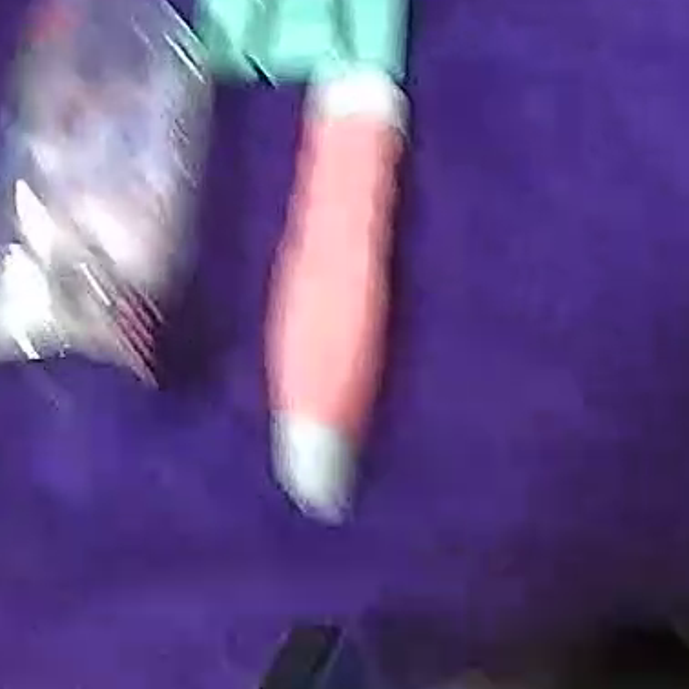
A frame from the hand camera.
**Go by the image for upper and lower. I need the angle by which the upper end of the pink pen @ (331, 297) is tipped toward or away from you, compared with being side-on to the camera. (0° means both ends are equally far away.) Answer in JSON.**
{"direction": "away", "degrees": 34}

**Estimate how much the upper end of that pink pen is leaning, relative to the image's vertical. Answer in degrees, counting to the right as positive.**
6

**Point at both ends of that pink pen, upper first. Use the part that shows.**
(360, 76) and (310, 519)

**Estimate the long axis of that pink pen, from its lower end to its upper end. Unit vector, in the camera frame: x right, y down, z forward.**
(0.08, -0.86, 0.51)

